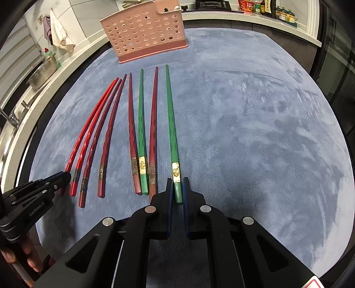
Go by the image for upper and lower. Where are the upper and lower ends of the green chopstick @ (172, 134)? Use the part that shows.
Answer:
(166, 64) and (179, 204)
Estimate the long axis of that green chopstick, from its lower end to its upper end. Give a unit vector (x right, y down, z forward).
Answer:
(-0.09, -0.85, 0.51)
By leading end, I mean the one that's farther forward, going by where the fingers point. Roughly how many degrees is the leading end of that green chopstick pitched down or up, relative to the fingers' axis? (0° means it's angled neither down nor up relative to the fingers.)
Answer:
up by 46 degrees
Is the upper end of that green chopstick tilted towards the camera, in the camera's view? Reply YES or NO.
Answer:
NO
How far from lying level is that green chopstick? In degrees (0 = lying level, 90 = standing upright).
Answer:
1 degree
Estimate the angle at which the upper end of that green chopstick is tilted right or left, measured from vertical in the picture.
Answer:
left by 5 degrees
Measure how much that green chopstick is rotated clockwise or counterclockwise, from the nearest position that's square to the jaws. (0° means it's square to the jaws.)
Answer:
counterclockwise by 8 degrees
